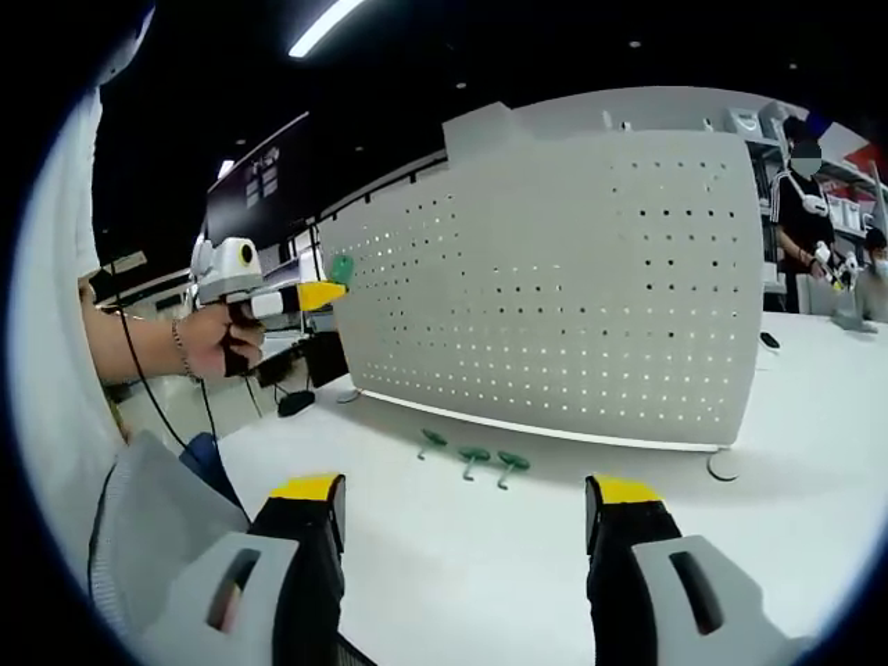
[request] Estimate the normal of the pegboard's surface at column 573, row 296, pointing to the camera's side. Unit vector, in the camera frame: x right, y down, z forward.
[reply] [-0.59, 0.30, -0.75]
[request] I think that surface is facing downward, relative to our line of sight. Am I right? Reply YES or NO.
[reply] YES
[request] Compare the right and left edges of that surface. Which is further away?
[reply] The left edge.
